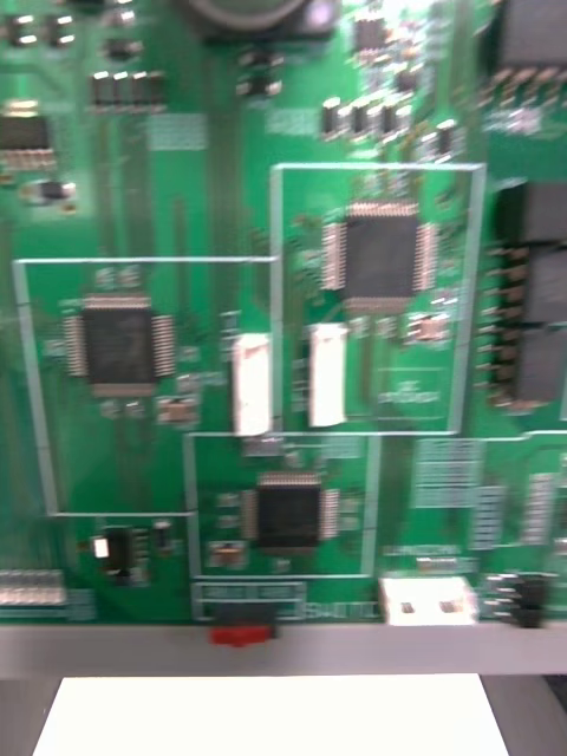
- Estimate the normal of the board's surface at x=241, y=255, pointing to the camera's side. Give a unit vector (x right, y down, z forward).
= (0.02, 0.26, -0.97)
